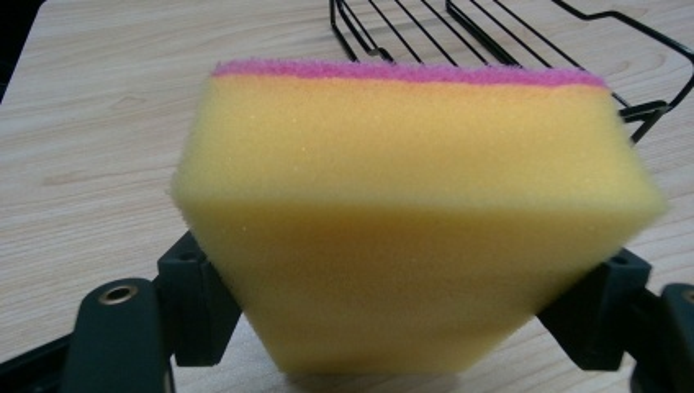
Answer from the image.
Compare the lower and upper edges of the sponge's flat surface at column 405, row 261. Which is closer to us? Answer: upper
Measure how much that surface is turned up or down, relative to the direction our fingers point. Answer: down by 34°
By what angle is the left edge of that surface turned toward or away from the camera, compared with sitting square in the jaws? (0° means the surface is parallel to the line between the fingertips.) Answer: 0°
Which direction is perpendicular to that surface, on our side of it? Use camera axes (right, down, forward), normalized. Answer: (0.00, 0.79, -0.62)
